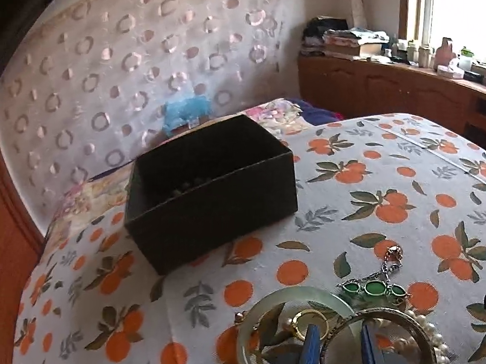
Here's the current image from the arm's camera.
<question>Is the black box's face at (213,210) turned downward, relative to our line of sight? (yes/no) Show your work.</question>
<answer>Normal (right, down, forward): (0.31, 0.44, -0.84)
Result: yes</answer>
